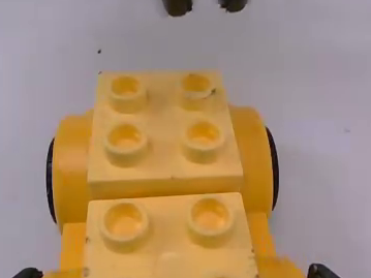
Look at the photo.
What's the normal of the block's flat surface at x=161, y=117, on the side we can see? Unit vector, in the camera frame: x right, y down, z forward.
x=0.03, y=-0.59, z=-0.80

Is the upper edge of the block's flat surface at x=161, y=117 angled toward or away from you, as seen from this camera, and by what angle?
Away from me by 40 degrees

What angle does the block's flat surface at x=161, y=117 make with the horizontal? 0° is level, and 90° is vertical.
6 degrees

